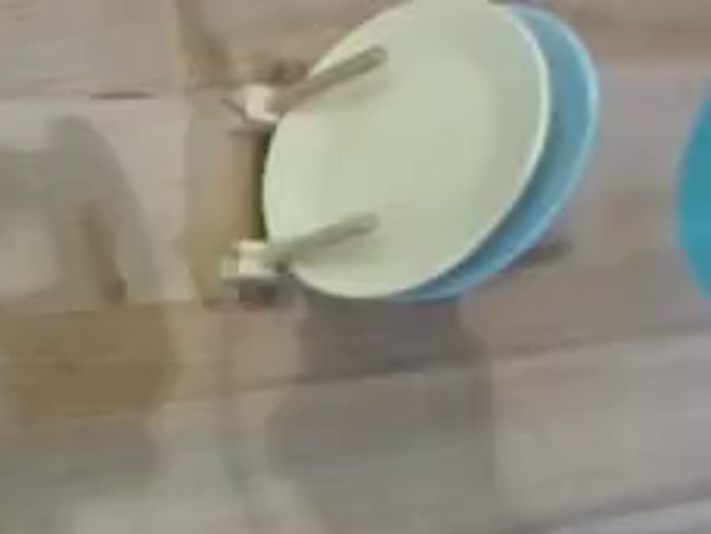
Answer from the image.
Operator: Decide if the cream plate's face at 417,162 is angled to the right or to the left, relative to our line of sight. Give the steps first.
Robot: Normal (right, down, forward): x=-0.56, y=-0.20, z=-0.80
Result: left
